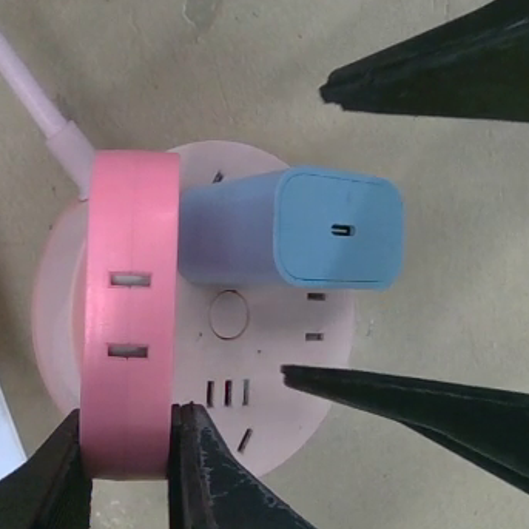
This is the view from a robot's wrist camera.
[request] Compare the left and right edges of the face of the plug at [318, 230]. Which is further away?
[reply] Right.
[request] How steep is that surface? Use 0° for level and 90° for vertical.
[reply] 14 degrees.
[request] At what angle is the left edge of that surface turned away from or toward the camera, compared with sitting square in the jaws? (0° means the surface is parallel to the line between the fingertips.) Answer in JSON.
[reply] {"direction": "toward", "degrees": 27}
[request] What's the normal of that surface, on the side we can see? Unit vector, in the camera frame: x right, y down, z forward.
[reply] (0.58, 0.02, -0.81)
